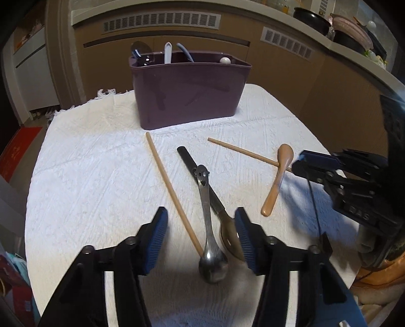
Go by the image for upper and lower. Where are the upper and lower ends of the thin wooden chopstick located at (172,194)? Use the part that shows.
(147,132) and (203,255)
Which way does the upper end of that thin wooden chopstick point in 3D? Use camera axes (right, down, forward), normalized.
[-0.46, -0.74, 0.50]
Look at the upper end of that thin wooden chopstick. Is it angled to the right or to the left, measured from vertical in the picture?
Left
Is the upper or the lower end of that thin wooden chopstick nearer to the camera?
Lower
